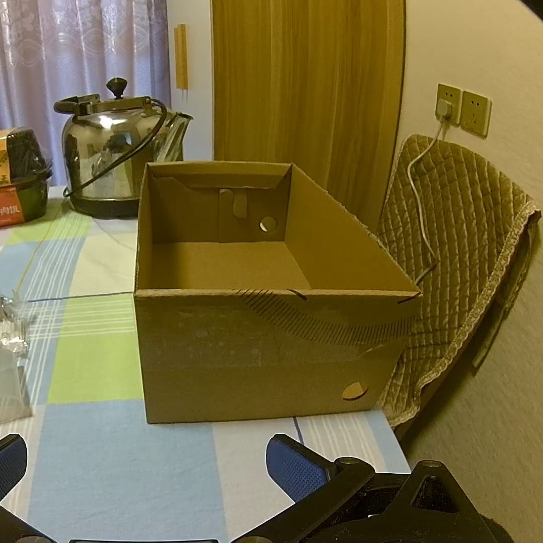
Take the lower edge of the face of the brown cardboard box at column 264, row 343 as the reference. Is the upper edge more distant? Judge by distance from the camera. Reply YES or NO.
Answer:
NO
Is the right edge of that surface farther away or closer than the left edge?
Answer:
farther away
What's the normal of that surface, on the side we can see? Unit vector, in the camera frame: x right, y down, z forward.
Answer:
x=0.23, y=0.50, z=-0.83
